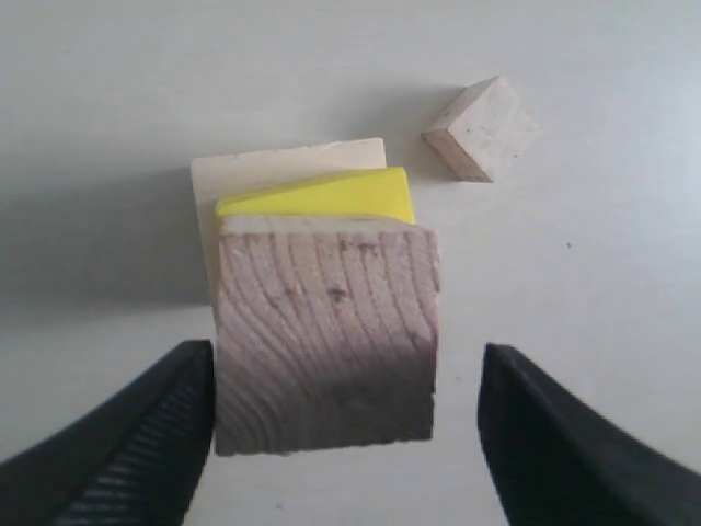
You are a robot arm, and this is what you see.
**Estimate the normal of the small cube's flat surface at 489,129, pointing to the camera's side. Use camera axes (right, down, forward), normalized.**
x=0.19, y=0.16, z=-0.97

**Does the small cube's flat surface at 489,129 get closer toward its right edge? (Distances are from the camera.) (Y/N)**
N

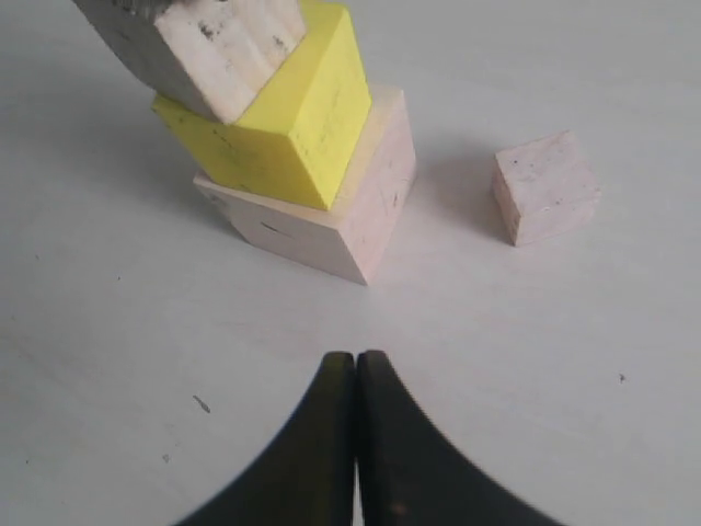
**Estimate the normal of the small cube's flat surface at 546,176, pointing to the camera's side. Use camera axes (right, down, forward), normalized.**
x=-0.21, y=-0.35, z=-0.91

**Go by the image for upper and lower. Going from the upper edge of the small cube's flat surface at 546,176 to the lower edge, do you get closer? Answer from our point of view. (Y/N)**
Y

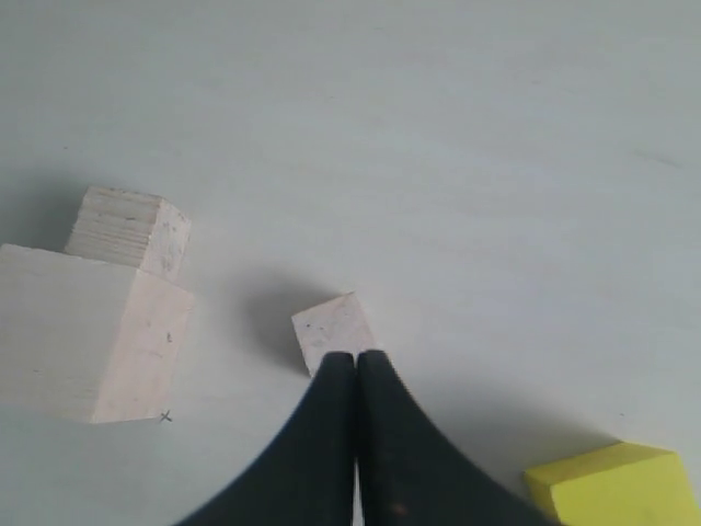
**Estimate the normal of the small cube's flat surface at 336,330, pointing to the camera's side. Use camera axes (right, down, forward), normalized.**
x=-0.10, y=-0.24, z=-0.97

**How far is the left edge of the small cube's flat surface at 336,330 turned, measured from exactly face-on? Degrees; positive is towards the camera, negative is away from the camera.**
-7

